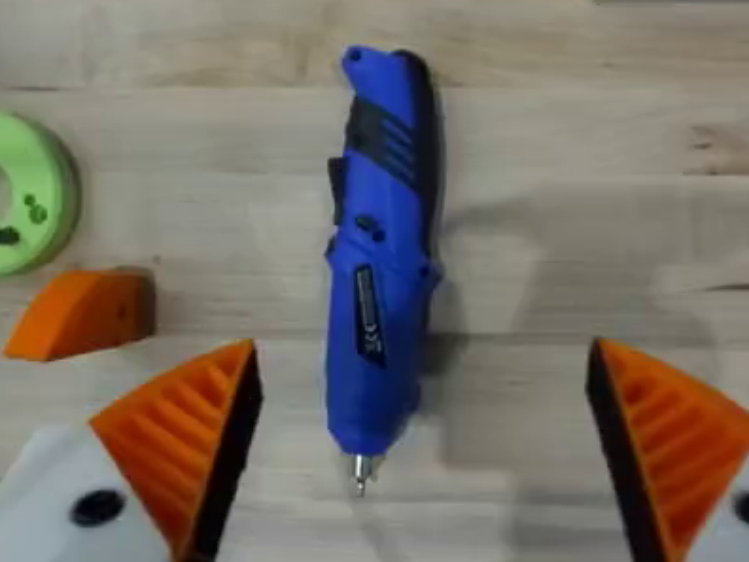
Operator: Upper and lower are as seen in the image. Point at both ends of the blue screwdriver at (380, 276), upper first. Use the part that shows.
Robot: (399, 49) and (362, 495)
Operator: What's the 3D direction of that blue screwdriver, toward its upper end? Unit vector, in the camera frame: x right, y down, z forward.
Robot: (0.08, -1.00, 0.04)
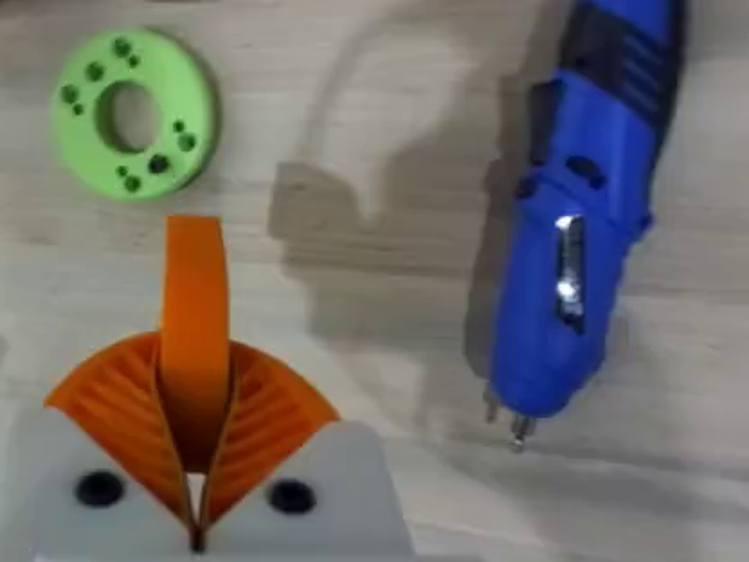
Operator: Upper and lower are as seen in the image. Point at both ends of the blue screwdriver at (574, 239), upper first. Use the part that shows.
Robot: (639, 0) and (517, 448)
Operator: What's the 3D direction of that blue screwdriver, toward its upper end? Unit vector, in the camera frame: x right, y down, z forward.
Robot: (0.17, -0.97, -0.17)
